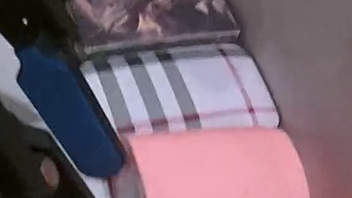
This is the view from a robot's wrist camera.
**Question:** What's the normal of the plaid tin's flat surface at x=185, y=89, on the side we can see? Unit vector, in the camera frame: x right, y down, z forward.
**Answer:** (0.20, -0.55, -0.81)

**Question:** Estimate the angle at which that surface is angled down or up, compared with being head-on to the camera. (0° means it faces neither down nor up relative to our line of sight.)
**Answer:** 35 deg up.

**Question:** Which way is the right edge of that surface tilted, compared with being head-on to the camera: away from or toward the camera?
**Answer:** Away.

